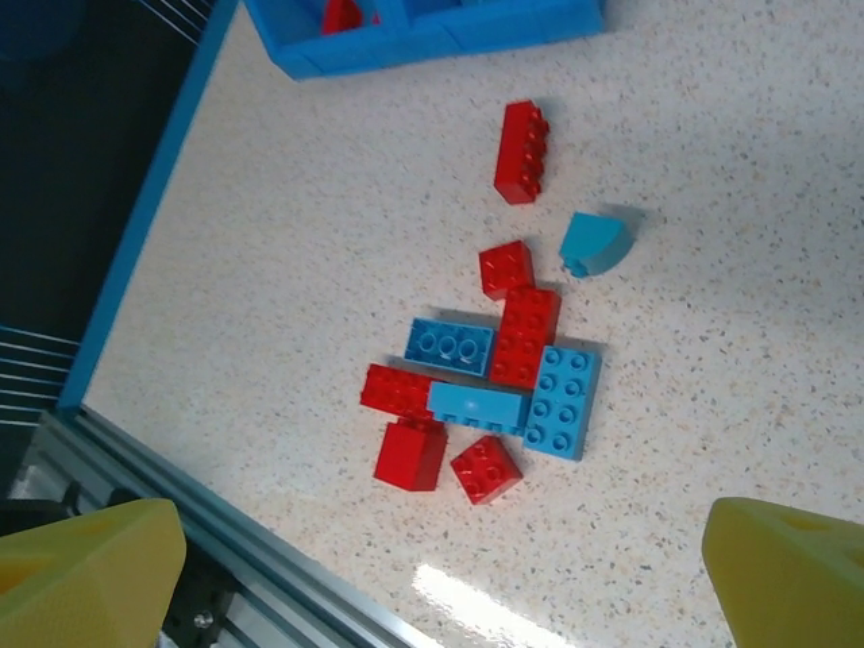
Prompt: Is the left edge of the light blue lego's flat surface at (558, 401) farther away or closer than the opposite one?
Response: farther away

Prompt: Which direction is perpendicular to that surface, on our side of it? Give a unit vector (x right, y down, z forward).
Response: [-0.47, -0.26, -0.84]

